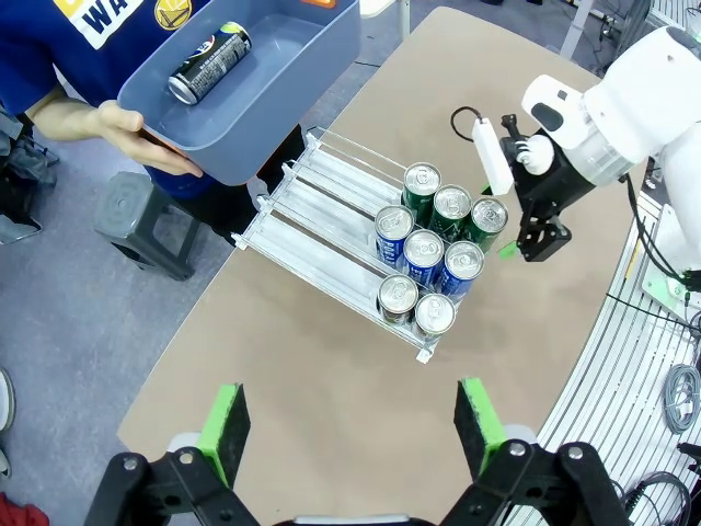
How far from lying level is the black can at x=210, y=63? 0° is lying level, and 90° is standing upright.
1 deg
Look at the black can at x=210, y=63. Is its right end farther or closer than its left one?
farther
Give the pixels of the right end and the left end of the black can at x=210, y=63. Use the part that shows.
x=245, y=31 and x=177, y=97
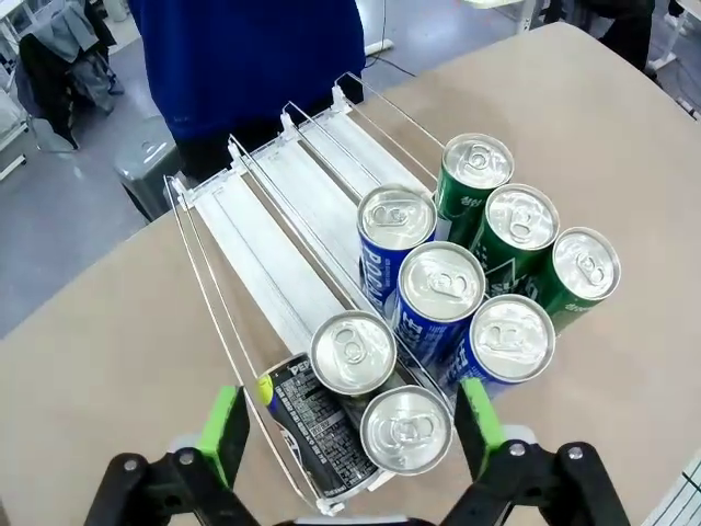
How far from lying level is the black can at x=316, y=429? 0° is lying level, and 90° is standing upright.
7 deg
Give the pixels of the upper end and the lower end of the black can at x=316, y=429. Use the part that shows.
x=280, y=363 and x=355, y=494
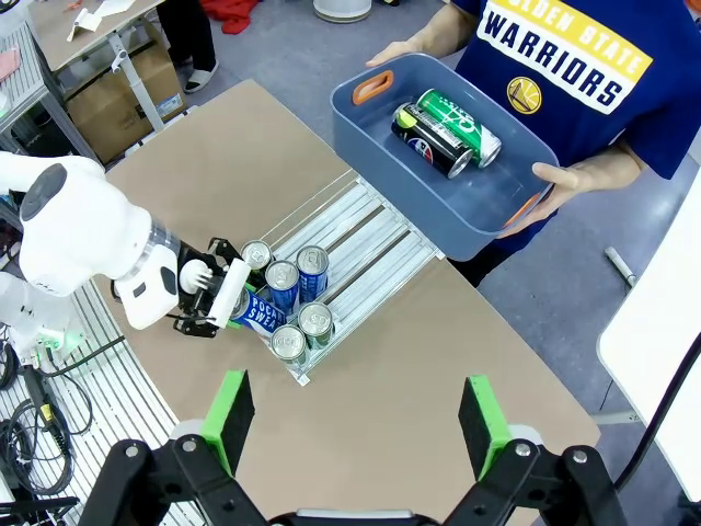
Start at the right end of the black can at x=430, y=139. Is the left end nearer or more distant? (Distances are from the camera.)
more distant
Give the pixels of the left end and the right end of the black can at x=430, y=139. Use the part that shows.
x=396, y=112 and x=464, y=167
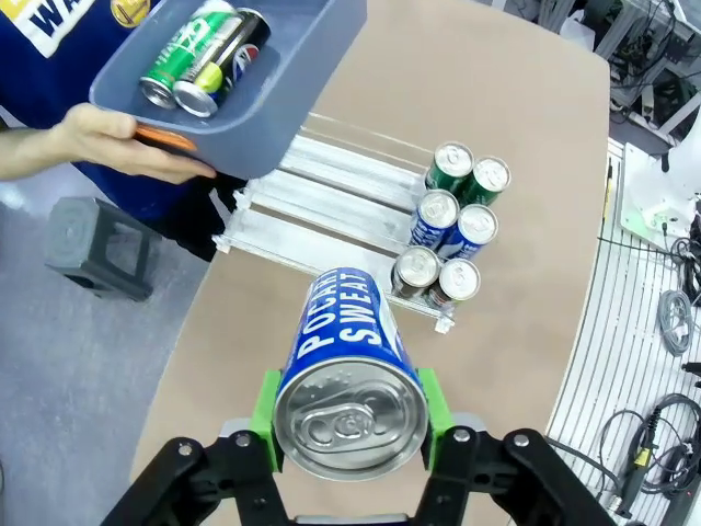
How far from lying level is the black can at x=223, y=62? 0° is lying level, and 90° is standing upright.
0 deg
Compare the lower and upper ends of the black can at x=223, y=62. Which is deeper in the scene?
upper
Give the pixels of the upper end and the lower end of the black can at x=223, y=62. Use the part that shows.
x=263, y=16 and x=186, y=110
